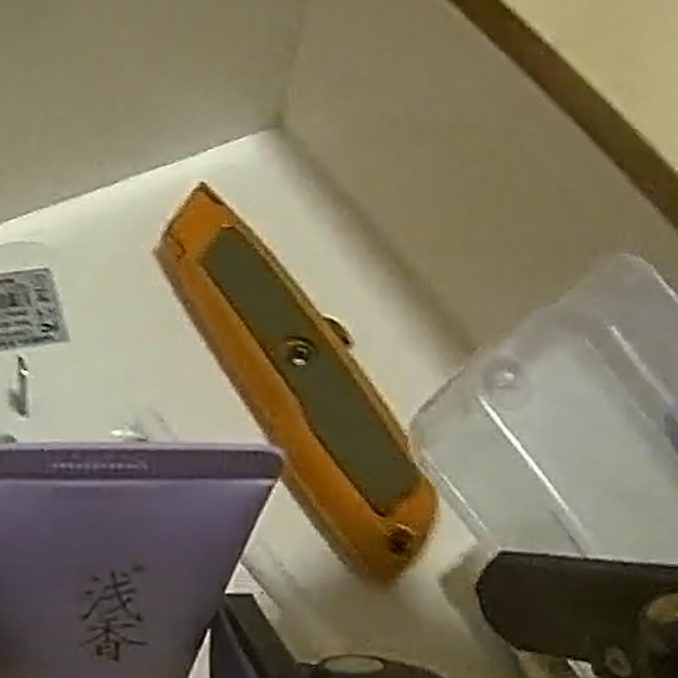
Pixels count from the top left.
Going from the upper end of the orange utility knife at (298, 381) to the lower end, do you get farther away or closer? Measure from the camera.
Closer
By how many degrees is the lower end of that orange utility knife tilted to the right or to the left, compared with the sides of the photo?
33 deg right
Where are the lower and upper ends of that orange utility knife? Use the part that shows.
(414, 565) and (178, 199)
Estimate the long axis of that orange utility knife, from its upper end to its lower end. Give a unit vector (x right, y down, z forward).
x=0.52, y=0.76, z=-0.39
